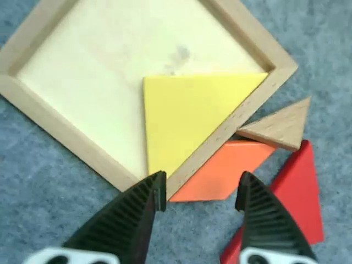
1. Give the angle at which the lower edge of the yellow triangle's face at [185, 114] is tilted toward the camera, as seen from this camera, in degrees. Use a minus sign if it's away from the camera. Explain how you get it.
Normal (right, down, forward): (0.04, 0.19, -0.98)
Result: -7
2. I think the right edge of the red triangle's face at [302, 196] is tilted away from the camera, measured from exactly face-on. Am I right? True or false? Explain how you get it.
Normal (right, down, forward): (0.09, 0.18, -0.98)
Result: true
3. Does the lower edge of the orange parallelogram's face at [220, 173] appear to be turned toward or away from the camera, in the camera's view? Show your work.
Normal (right, down, forward): (0.07, 0.19, -0.98)
Result: away
